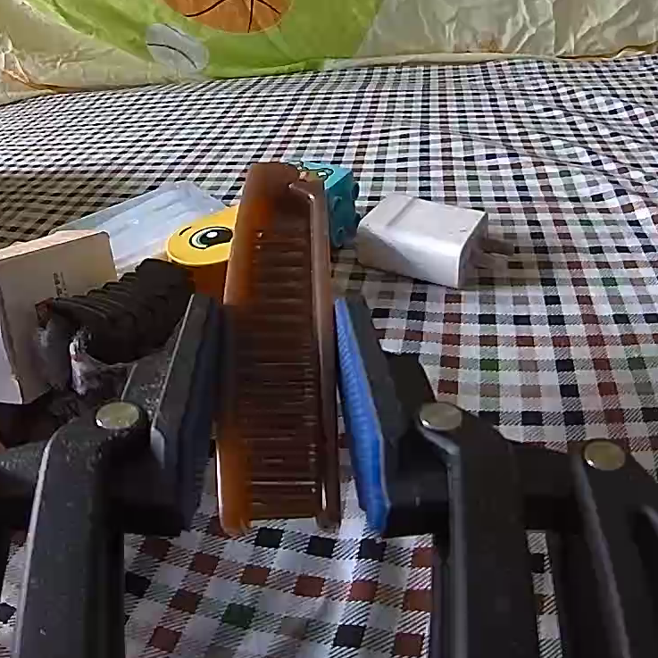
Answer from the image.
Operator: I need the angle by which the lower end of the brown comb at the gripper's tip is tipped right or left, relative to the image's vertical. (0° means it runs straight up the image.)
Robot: left by 1 deg
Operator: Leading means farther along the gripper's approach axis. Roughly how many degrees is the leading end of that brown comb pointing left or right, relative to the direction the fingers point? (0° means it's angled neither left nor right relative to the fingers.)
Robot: right by 1 deg
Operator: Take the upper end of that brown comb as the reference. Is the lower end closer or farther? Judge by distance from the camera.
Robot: closer
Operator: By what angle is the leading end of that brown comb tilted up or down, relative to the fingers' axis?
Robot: up by 29 deg
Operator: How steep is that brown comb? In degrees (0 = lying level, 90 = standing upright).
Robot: 20 deg
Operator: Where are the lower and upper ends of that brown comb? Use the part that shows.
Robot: x=278, y=535 and x=282, y=162
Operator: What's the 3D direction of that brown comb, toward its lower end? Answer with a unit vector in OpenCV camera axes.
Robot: x=0.05, y=0.87, z=-0.50
